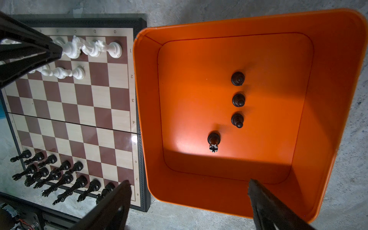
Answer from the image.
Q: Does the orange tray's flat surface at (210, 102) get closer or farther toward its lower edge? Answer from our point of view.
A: Farther
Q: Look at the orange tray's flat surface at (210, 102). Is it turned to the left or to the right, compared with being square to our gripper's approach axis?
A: Left
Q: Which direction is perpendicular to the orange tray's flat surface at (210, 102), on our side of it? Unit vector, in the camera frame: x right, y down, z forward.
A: (-0.24, 0.26, -0.93)
